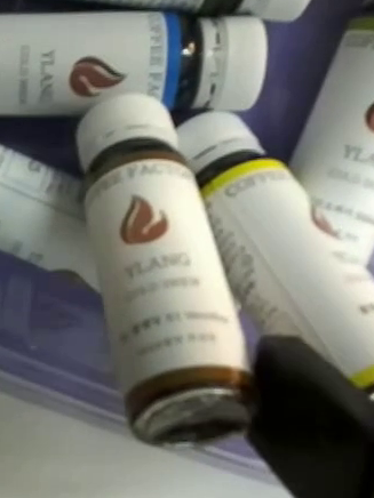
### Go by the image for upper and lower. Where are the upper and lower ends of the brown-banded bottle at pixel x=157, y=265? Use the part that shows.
x=122, y=91 and x=193, y=444

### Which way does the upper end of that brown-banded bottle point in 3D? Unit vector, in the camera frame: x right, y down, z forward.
(-0.18, -0.84, 0.51)

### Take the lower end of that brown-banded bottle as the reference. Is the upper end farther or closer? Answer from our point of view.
farther

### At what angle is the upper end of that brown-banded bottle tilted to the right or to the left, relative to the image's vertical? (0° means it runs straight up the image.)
to the left by 11 degrees

